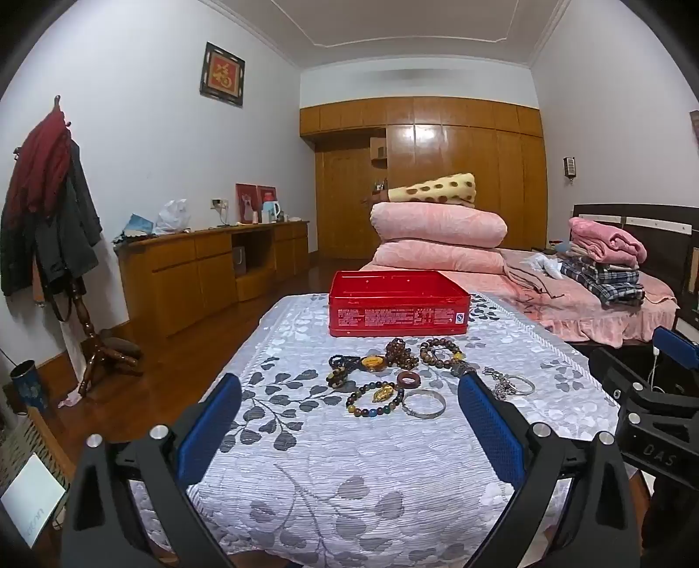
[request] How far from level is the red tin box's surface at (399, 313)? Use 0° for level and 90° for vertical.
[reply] 89 degrees
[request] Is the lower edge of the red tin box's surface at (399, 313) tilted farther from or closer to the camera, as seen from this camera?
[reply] Farther from the camera
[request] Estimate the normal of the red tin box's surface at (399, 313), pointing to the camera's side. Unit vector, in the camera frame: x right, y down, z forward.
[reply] (-0.02, 0.22, -0.98)
